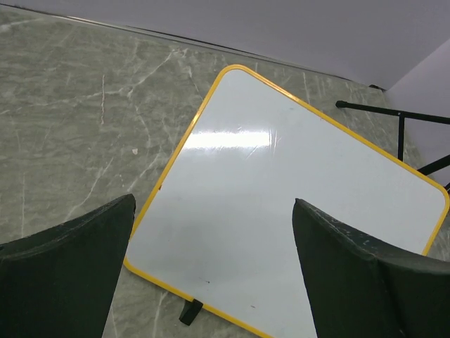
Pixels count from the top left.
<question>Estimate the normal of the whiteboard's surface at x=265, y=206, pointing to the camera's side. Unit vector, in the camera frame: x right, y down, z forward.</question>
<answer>x=0.10, y=0.00, z=-0.99</answer>
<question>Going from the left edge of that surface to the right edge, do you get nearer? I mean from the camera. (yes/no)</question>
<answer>No</answer>
